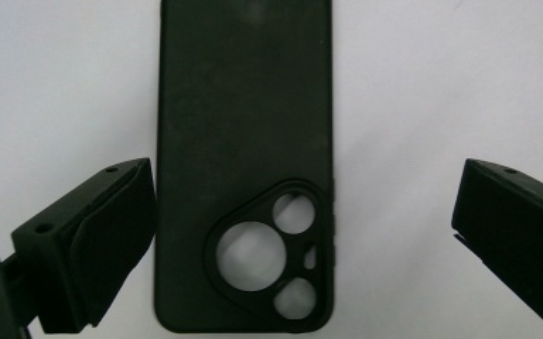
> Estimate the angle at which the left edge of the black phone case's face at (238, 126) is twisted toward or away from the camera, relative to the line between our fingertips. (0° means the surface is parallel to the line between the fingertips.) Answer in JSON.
{"direction": "toward", "degrees": 3}
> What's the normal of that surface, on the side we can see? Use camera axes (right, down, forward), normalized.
(0.00, -0.05, -1.00)
